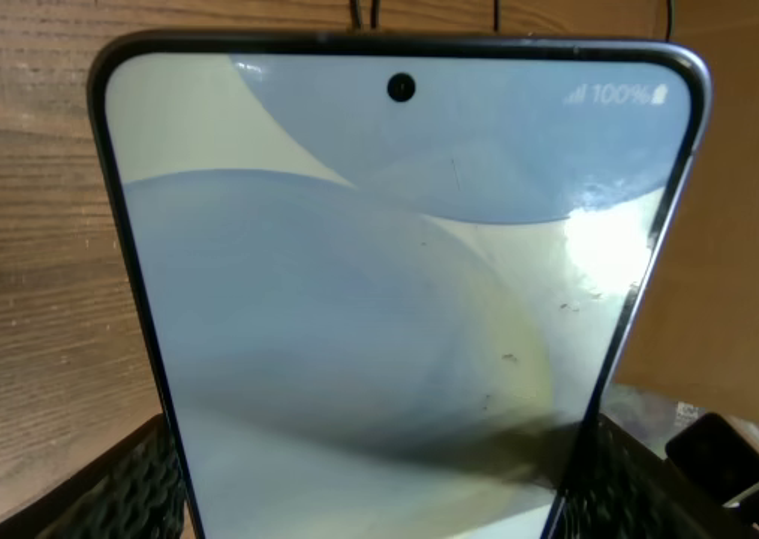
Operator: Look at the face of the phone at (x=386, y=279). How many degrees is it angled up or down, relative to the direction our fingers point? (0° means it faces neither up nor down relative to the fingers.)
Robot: down by 3°
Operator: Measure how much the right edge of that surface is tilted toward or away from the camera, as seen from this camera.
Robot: away by 3°
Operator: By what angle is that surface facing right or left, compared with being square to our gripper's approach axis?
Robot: 0°
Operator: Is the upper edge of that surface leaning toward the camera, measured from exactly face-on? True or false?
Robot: true
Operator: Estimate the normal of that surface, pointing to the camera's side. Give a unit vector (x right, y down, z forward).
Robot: x=0.03, y=0.49, z=-0.87
